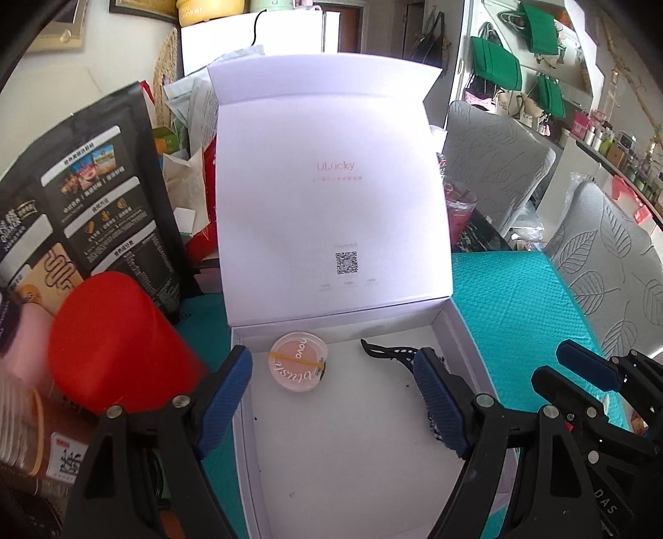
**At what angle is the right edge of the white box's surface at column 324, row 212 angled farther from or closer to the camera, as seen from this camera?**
7° farther from the camera

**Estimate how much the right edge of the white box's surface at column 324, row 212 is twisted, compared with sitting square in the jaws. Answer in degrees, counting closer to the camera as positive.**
-7

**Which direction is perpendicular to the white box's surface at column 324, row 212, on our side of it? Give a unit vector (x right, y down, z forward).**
(0.15, 0.03, -0.99)

